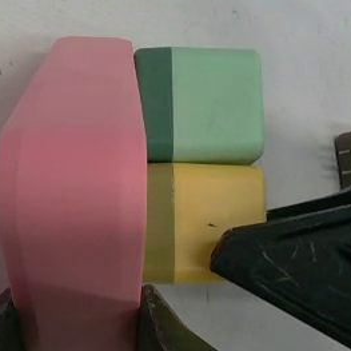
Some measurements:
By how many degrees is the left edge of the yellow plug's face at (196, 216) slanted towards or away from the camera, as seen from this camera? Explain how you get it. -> Normal (right, down, forward): [0.23, -0.21, -0.95]
Result: Towards by 16 degrees.
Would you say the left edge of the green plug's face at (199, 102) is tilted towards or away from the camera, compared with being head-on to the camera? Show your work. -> Normal (right, down, forward): [0.19, -0.20, -0.96]
Result: Towards.
